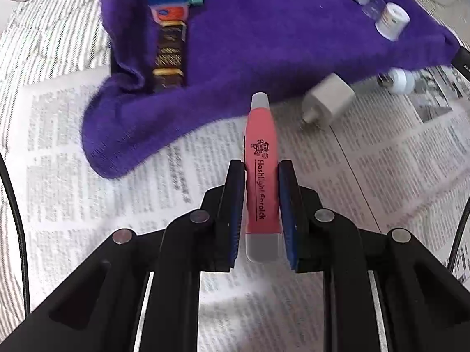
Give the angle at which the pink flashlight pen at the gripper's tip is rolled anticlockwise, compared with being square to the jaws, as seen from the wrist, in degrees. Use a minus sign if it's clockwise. 3
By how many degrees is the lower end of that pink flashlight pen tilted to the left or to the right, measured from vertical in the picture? right by 2°
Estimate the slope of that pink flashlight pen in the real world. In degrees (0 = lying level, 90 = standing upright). 1°
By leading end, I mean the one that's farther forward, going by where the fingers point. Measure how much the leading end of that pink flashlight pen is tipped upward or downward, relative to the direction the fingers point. up by 46°
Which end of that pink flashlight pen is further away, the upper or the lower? upper
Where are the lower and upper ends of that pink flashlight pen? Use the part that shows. column 265, row 261 and column 258, row 92
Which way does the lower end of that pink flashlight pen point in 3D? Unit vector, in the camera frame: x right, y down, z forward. [0.00, 0.98, -0.21]
